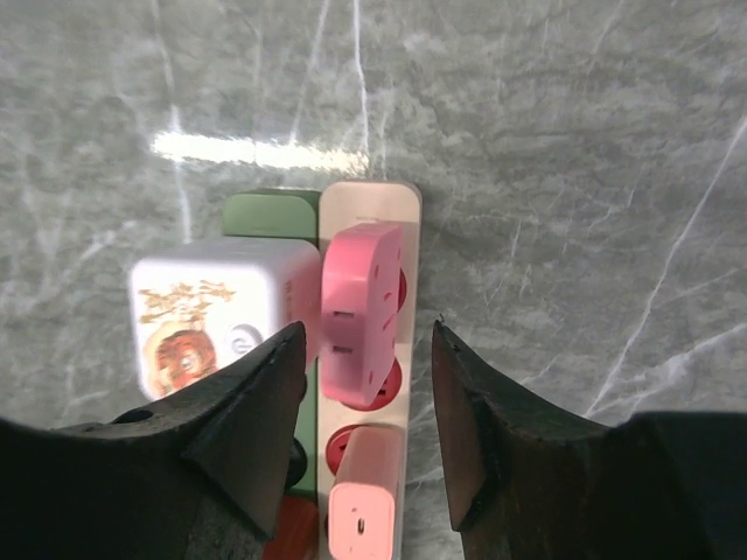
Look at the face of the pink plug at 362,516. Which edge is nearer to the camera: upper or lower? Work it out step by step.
Normal (right, down, forward): (-0.15, 0.25, -0.96)
Result: Upper
